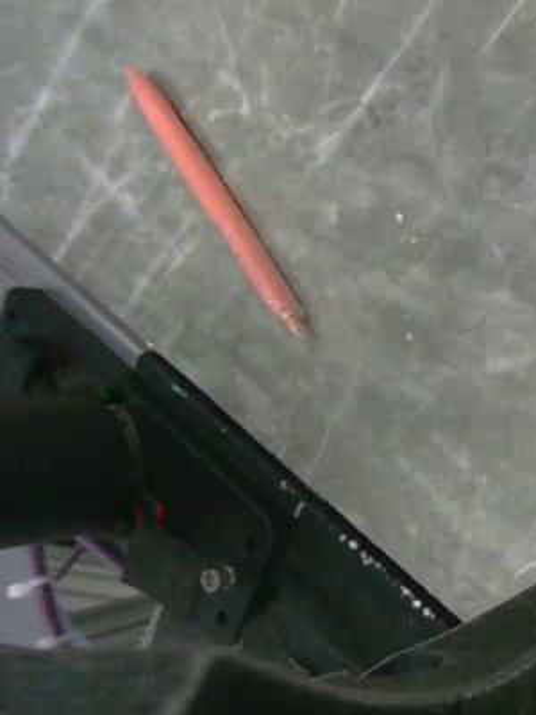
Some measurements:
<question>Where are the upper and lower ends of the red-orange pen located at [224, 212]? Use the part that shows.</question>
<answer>[129, 68] and [303, 335]</answer>
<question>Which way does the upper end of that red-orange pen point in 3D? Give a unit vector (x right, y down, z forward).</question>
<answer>x=-0.40, y=-0.76, z=0.52</answer>
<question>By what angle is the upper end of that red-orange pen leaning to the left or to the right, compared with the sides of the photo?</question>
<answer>33 degrees to the left</answer>
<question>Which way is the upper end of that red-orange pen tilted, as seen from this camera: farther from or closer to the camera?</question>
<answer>farther from the camera</answer>
